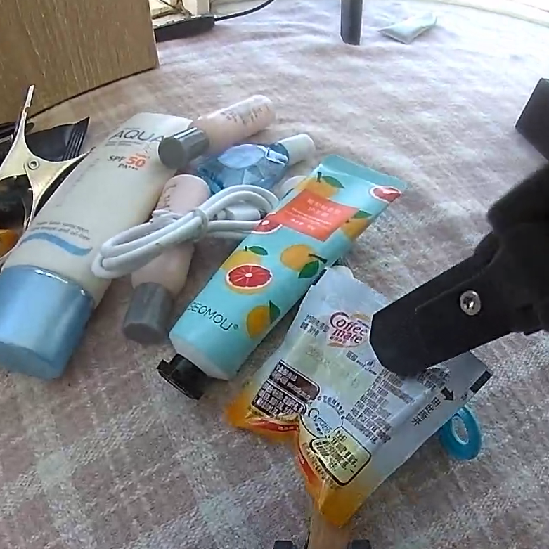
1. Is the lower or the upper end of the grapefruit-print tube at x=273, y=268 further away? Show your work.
Ends: upper x=378, y=158; lower x=176, y=388
Axis, lower to upper (right, down, forward): (0.56, -0.67, 0.49)
Result: The upper end
